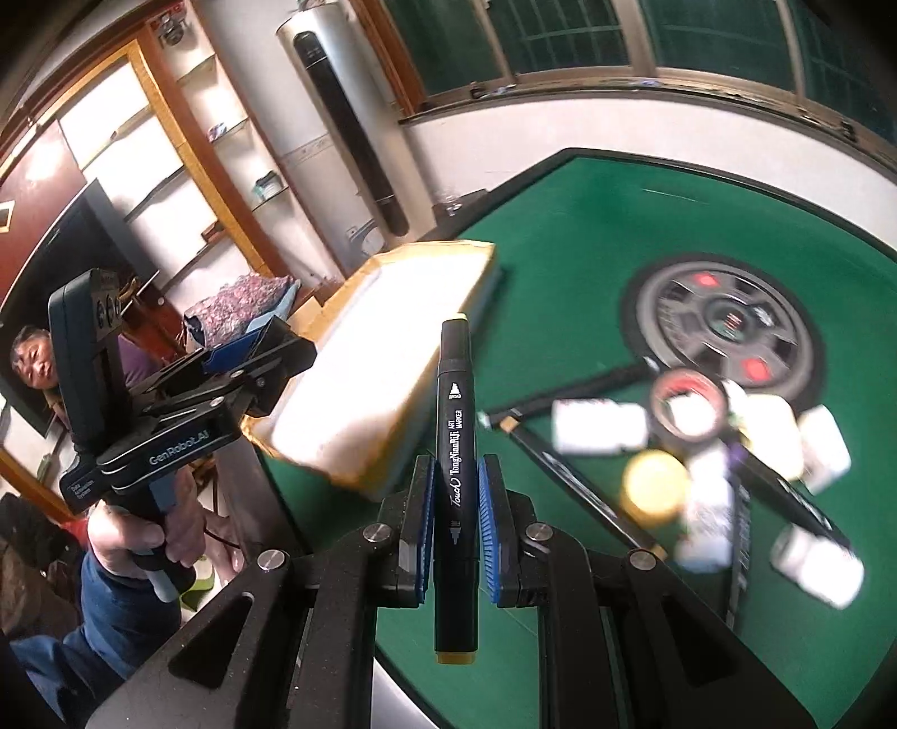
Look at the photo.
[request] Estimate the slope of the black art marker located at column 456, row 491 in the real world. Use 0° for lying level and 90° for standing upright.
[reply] 6 deg
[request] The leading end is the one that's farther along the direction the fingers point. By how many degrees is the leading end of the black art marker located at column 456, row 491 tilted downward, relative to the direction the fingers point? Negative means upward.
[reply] -42
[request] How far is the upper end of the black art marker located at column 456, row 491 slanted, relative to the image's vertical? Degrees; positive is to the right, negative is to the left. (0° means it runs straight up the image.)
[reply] 0
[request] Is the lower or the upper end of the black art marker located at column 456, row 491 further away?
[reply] the upper end
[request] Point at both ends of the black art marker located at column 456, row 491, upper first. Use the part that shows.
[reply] column 455, row 314 and column 456, row 664
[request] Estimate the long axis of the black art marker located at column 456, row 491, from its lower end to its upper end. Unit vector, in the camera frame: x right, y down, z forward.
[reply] (0.00, -0.81, 0.59)
